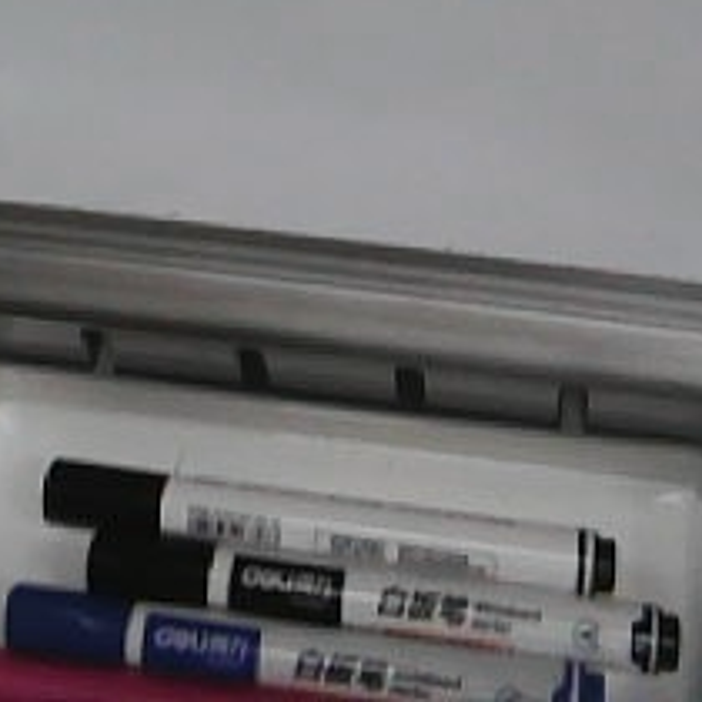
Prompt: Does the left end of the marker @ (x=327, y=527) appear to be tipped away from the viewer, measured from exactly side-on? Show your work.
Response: Ends: left (x=43, y=487); right (x=614, y=568)
Axis, right to left (right, down, forward): x=-0.98, y=-0.12, z=0.14
Result: Yes

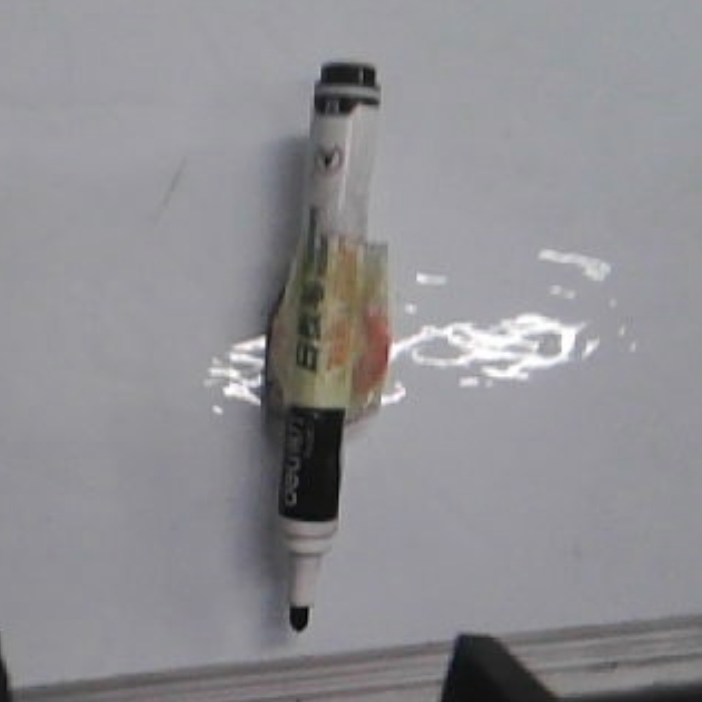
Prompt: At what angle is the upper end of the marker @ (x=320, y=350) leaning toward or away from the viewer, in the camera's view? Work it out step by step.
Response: Ends: upper (x=343, y=62); lower (x=298, y=629)
Axis, lower to upper (right, down, forward): x=0.08, y=-0.99, z=-0.09
Result: Toward by 6 degrees

